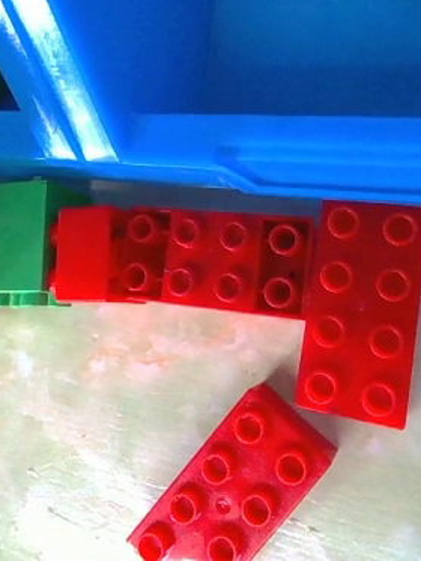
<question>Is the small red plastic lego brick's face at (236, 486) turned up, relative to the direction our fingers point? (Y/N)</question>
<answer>Y</answer>
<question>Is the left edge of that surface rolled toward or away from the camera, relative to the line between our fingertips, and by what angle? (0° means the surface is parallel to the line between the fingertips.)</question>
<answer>17 degrees away from the camera.</answer>
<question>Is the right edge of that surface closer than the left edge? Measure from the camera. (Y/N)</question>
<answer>Y</answer>
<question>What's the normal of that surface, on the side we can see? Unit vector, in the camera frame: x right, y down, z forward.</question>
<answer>[-0.29, -0.03, -0.96]</answer>
